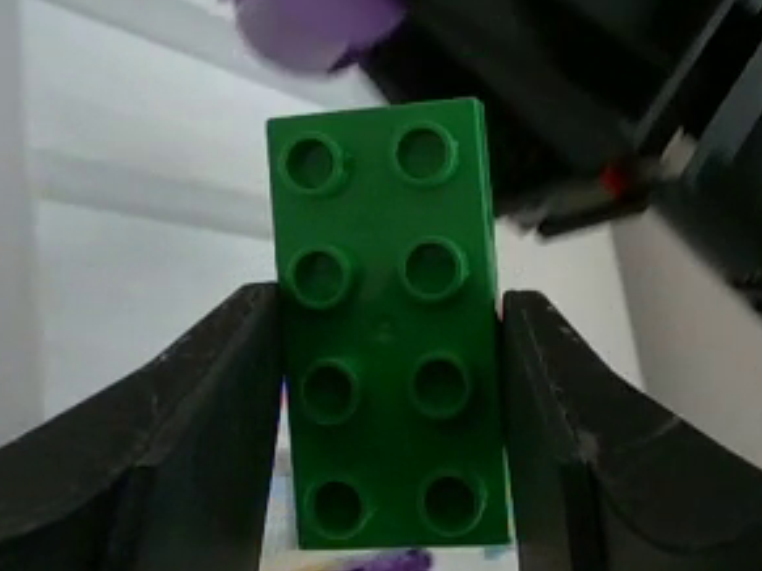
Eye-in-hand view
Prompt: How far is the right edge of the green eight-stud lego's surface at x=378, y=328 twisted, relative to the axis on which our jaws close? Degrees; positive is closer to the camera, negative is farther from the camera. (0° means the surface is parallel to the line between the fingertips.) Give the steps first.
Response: Normal (right, down, forward): (-0.18, 0.02, -0.98)
Line between the fingertips: (1.00, 0.00, -0.07)
Result: 6

